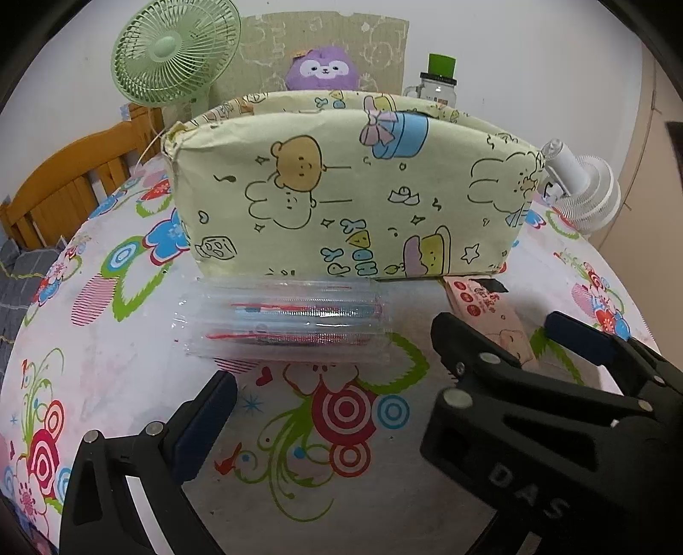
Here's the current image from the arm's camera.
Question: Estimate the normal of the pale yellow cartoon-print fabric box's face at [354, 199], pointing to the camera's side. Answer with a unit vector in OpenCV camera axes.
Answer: x=0.15, y=0.71, z=-0.68

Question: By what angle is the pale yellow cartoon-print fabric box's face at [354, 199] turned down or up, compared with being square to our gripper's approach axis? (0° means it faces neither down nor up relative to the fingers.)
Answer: down by 35 deg

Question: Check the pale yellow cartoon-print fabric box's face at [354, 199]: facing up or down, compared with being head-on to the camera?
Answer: down

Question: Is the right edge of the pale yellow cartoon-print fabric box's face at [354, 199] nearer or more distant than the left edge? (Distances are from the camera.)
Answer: more distant

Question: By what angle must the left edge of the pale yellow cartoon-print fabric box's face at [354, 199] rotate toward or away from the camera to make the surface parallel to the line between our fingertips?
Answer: turn it away from the camera by 9 deg

